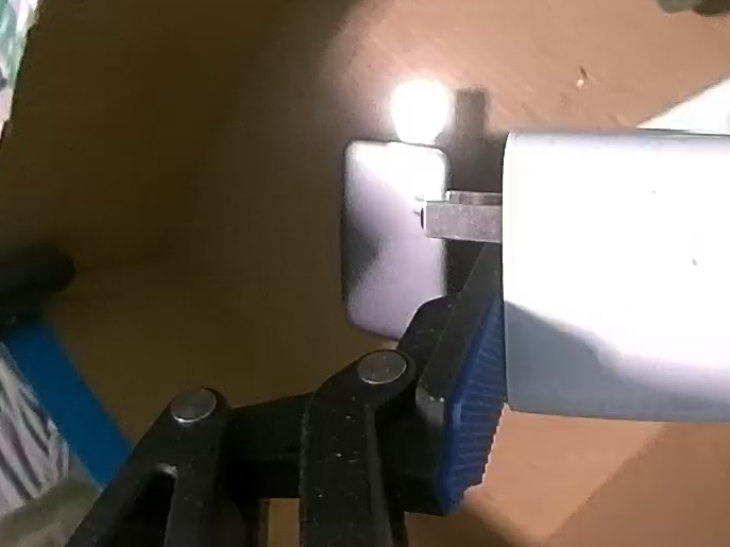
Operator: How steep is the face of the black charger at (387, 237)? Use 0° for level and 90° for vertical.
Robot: 1 degree
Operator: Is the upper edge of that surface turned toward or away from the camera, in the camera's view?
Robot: Toward the camera
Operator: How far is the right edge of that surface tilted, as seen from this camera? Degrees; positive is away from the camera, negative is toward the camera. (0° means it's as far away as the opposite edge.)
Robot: -31
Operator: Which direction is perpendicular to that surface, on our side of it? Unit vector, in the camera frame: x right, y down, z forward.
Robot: [-0.54, 0.24, -0.81]
